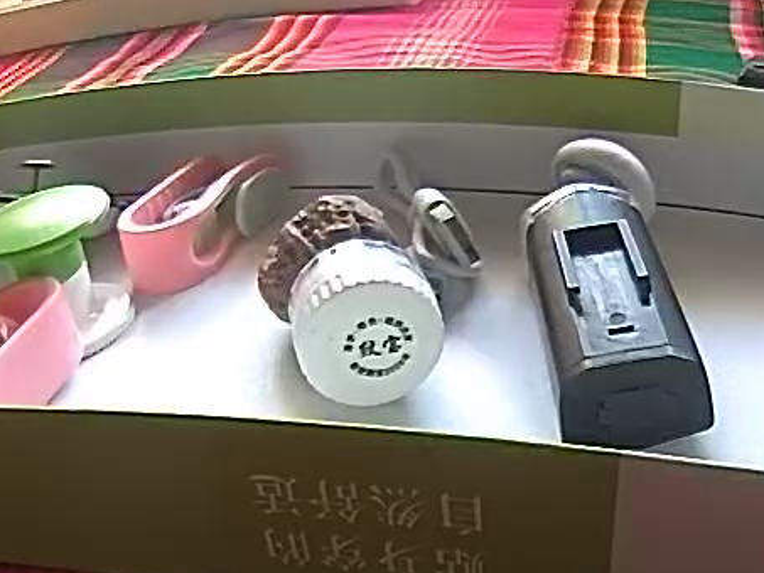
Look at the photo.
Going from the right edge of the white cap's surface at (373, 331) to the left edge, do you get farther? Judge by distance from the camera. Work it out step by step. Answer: Normal (right, down, forward): (0.15, 0.43, -0.89)
Result: No.
